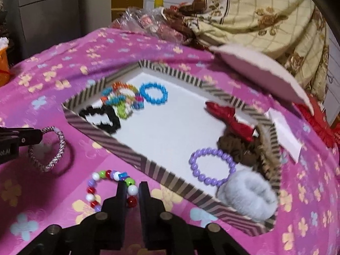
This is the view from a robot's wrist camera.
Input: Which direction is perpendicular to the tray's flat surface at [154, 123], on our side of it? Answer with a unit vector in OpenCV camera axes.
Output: [0.23, -0.68, -0.70]
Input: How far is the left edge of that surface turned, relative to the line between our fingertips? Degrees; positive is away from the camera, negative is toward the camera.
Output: -2
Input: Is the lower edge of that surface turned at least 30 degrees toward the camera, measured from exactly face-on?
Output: yes
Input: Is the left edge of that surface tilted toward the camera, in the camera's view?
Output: yes
